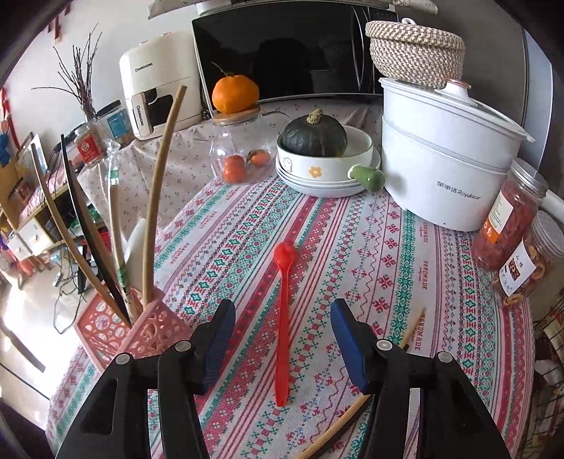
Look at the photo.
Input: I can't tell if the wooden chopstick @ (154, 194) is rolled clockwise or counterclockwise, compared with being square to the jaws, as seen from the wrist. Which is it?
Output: Clockwise.
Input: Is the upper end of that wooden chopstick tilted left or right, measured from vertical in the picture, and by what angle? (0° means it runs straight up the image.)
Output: 9° right.
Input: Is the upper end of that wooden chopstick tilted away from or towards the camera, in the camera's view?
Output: Towards the camera.
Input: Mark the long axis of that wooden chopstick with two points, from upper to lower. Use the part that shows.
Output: (184, 85) and (149, 307)
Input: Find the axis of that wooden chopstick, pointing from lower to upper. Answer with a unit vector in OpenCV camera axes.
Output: [0.30, -0.91, -0.27]
